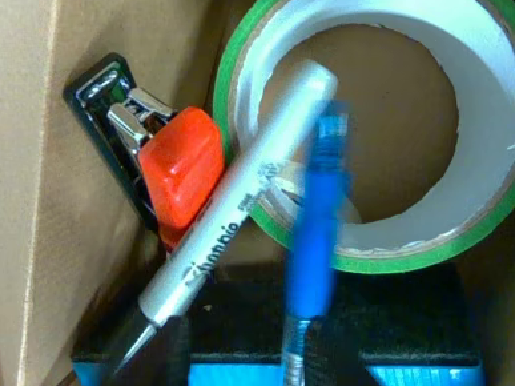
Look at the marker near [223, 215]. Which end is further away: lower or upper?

The lower end

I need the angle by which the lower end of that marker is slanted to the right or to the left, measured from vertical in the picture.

35° to the left

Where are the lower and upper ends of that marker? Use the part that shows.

[111, 373] and [326, 69]

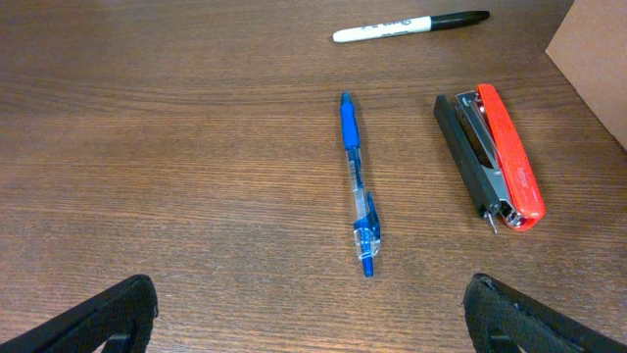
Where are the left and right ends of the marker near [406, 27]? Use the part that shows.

[333, 37] and [489, 15]

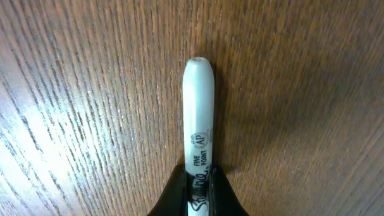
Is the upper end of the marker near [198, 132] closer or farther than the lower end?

Closer

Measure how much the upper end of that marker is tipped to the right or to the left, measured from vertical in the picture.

0°

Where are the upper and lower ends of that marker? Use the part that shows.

[198, 57] and [199, 215]

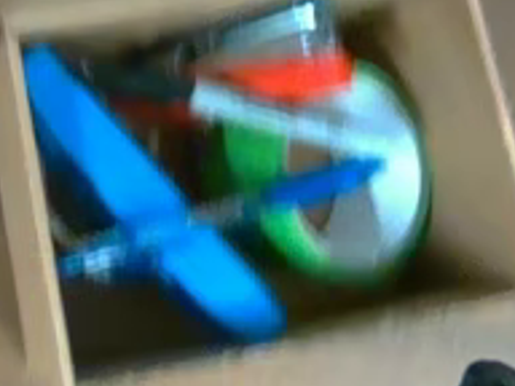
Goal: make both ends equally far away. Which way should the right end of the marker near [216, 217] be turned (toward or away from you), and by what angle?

Turn it 18° toward me

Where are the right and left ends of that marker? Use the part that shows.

[383, 164] and [58, 268]

